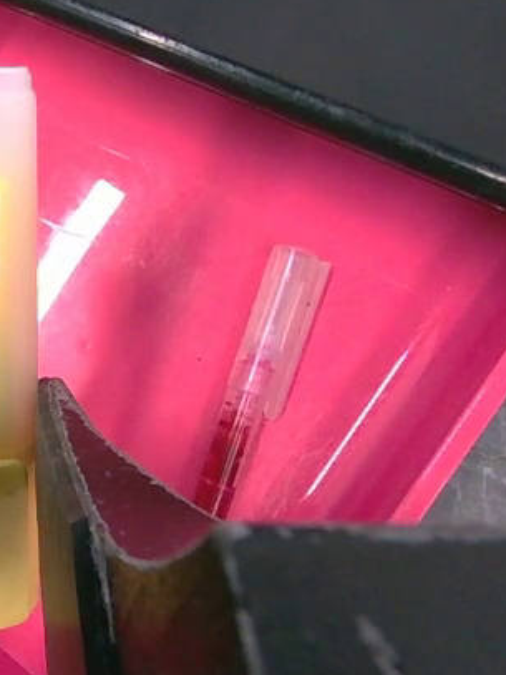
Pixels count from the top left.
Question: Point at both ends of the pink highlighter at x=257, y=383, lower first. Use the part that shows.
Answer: x=208, y=513 and x=307, y=251

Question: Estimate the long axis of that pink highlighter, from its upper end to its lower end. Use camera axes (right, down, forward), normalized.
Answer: [-0.34, 0.94, -0.05]

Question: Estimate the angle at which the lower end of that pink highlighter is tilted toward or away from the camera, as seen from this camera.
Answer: 0°

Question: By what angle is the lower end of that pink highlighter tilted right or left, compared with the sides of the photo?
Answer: left by 21°

